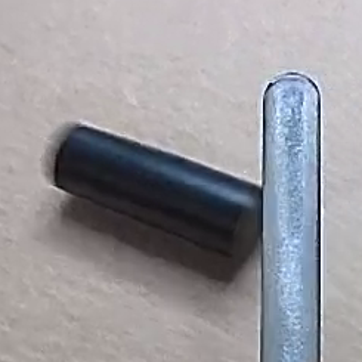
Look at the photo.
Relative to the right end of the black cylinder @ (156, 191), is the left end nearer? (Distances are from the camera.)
no
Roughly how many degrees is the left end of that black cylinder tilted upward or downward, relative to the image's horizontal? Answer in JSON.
{"direction": "up", "degrees": 22}
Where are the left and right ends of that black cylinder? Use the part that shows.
(52, 148) and (260, 235)
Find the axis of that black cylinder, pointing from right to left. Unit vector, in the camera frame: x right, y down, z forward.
(-0.82, -0.34, 0.46)
